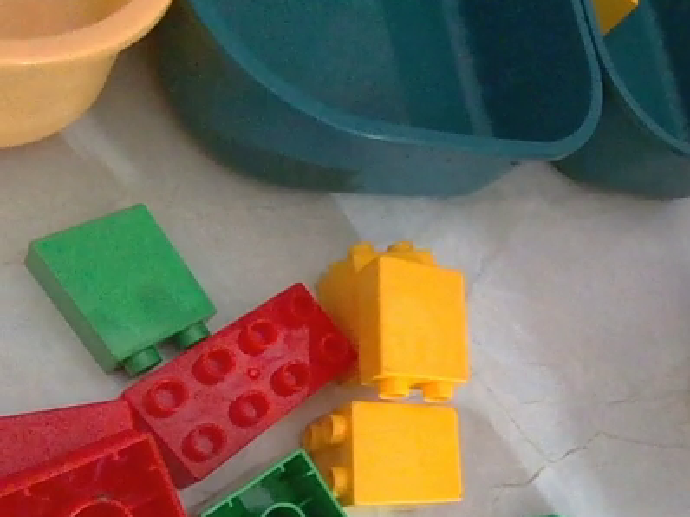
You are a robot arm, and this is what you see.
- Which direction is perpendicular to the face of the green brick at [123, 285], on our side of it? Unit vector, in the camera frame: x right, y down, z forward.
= (0.41, -0.36, -0.84)
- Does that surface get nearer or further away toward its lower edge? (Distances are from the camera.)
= nearer
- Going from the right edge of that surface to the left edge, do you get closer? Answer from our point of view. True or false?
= true
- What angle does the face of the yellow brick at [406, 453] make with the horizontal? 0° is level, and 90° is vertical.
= 1 degree
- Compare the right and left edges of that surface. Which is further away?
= right
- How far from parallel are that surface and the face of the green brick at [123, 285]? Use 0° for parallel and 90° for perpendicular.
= 1 degree
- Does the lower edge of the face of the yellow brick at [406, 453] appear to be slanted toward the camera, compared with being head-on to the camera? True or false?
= true
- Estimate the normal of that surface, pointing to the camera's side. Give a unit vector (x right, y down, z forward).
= (0.41, -0.35, -0.84)
